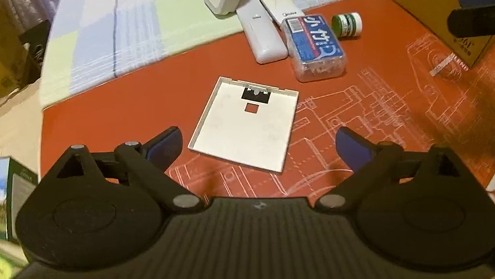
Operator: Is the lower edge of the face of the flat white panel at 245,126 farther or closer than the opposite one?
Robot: closer
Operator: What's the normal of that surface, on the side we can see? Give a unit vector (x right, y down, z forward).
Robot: x=-0.07, y=-0.42, z=-0.90
